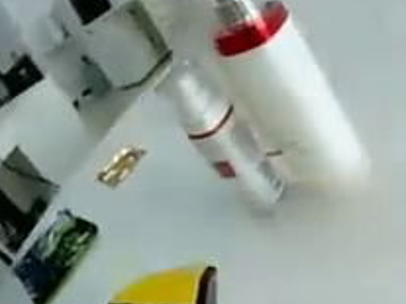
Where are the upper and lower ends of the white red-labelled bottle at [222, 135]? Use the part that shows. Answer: [170, 65] and [276, 202]
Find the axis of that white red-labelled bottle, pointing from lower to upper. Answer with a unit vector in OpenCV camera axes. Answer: (-0.59, -0.72, -0.36)
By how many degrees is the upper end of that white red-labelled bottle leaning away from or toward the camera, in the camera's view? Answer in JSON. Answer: {"direction": "toward", "degrees": 22}
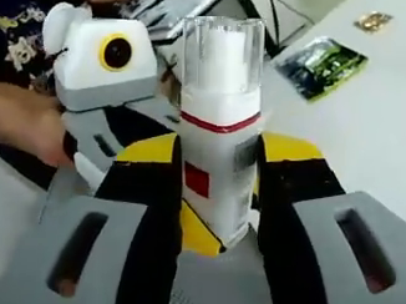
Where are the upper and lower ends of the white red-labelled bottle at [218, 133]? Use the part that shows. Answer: [219, 17] and [217, 247]
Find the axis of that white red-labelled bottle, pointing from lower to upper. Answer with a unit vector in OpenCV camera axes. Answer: (-0.01, -0.86, -0.50)
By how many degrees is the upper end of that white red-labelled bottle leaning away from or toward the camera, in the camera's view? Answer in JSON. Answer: {"direction": "toward", "degrees": 33}
